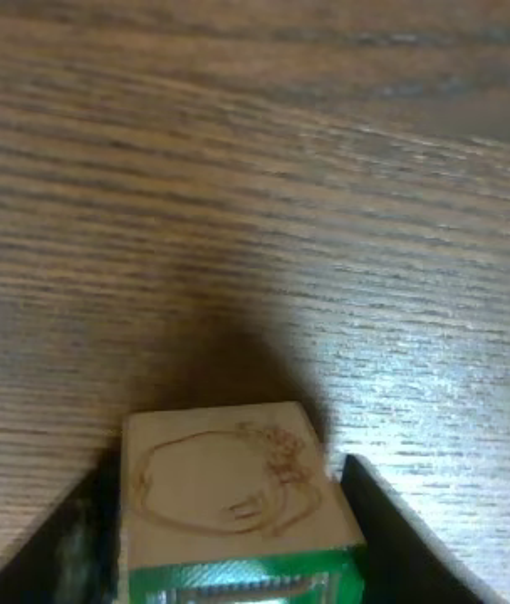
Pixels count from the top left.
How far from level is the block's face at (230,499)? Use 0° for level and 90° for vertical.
80 degrees.
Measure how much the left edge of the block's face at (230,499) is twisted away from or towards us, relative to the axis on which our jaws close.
0 degrees.
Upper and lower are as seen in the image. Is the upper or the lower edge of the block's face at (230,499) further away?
Upper.
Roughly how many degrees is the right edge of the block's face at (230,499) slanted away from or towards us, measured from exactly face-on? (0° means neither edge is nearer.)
Away by 2 degrees.
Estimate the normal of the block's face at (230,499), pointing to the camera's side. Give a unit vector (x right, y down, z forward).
(0.06, -0.82, -0.57)
